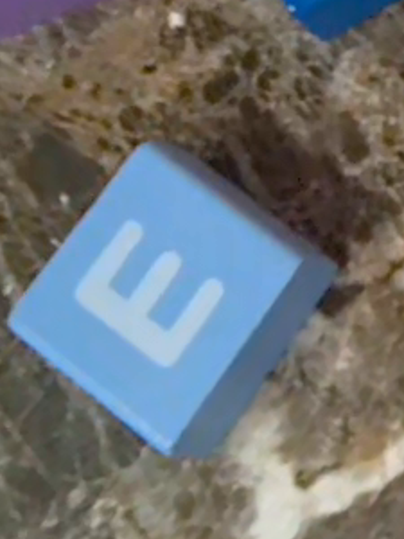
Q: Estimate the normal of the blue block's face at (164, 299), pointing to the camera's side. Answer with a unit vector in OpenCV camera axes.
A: [-0.40, -0.11, -0.91]
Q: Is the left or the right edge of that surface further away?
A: Left
